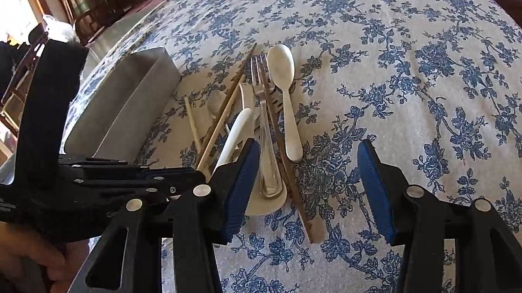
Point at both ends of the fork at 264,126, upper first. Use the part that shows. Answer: 256,55 and 275,197
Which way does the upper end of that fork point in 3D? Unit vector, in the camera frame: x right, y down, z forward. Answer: (-0.09, -0.77, 0.63)
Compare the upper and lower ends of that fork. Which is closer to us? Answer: the lower end
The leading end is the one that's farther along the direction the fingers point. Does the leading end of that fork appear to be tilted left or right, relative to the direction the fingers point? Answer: left
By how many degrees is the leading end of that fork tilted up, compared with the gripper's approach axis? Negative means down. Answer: 23
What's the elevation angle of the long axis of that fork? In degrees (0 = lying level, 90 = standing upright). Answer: 3°
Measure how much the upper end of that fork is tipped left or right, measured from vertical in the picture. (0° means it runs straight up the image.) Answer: left by 8°
